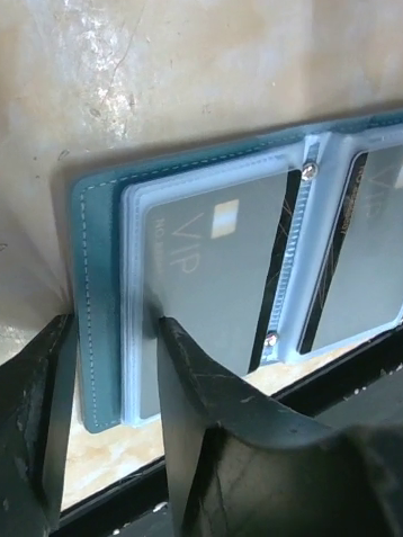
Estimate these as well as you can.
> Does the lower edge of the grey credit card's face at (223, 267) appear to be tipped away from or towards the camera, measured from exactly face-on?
away
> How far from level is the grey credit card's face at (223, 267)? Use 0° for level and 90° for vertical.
1°
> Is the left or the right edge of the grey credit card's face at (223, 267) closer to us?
left
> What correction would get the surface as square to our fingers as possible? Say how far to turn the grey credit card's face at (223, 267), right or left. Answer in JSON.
{"turn": "left", "degrees": 25}
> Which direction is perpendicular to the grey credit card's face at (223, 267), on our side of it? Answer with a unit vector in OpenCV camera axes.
[0.54, 0.51, -0.67]
